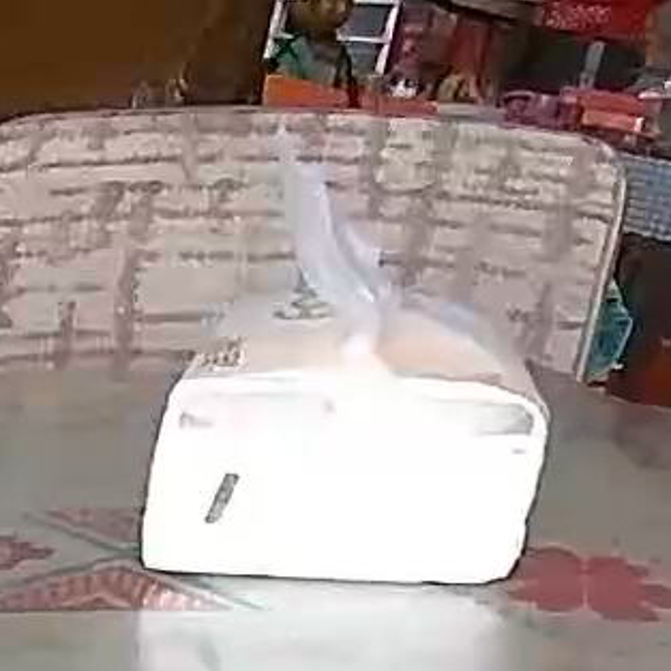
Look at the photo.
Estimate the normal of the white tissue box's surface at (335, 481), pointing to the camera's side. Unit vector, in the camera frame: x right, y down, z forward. x=-0.04, y=0.19, z=-0.98
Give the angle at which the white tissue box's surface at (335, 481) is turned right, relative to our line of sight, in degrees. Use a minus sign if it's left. -2
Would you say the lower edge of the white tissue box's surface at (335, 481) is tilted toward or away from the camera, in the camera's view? away
